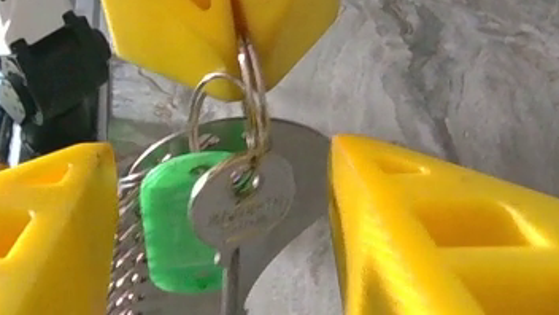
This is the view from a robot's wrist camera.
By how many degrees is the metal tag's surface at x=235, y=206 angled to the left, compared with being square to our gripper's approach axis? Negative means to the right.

-19

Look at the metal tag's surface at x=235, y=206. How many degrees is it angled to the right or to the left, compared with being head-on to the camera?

Right by 23 deg.

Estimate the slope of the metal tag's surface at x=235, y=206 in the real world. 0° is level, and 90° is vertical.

63 deg.

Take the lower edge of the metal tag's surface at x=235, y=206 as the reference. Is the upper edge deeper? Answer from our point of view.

No.

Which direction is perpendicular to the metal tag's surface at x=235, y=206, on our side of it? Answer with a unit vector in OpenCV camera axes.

[0.39, 0.45, -0.81]

